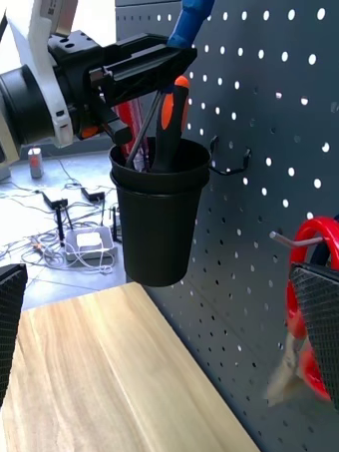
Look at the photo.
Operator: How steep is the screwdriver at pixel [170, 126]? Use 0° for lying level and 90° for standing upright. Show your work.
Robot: Ends: lower [160, 173]; upper [181, 75]
Axis, upper to lower (right, down, forward): [-0.21, 0.92, 0.33]
Up: [0.01, -0.89, -0.46]
Result: 77 degrees
